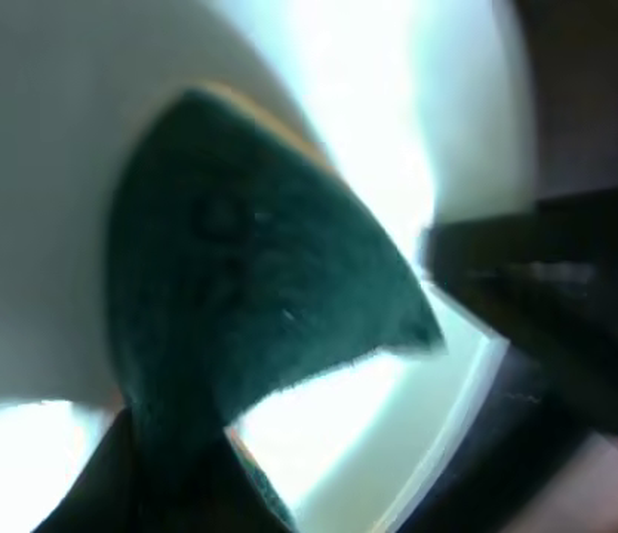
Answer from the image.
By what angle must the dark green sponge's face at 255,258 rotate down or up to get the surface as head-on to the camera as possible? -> Turn it up by 9°.
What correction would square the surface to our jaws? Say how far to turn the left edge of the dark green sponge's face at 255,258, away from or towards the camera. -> Turn it away from the camera by 26°.
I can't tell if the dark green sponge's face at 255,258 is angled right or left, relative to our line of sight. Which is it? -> Right.
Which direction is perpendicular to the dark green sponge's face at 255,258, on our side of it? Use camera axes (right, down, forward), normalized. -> (0.68, 0.14, -0.72)
